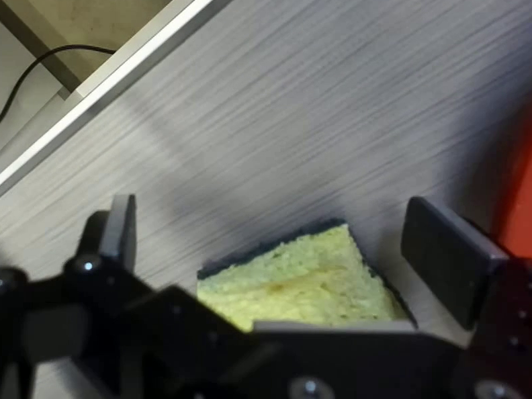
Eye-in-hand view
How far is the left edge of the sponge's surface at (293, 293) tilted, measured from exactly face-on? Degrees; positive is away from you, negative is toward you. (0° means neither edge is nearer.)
0
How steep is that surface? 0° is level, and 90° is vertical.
17°
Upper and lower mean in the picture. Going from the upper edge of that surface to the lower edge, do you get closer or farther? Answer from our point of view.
farther
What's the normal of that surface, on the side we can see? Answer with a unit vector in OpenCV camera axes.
x=-0.03, y=0.32, z=-0.95
